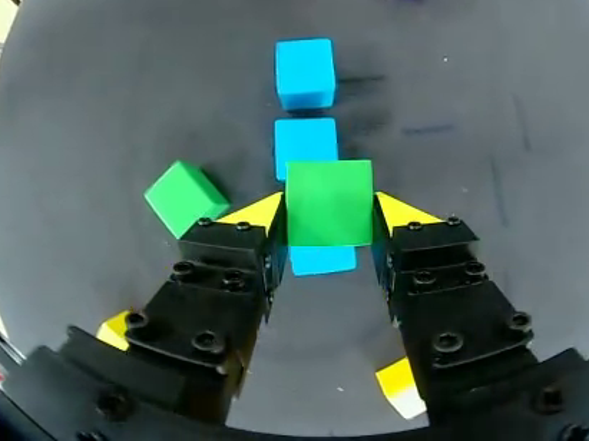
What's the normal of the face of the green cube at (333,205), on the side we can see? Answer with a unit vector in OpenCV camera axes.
x=-0.08, y=0.09, z=-0.99
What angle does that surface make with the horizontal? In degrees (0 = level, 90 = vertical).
1°.
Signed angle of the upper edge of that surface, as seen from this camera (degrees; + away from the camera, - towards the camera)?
-2
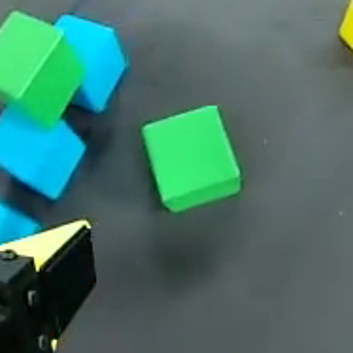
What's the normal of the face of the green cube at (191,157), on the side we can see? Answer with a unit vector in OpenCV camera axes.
x=-0.12, y=-0.27, z=-0.96
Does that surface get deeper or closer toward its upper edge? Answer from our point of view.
Deeper.
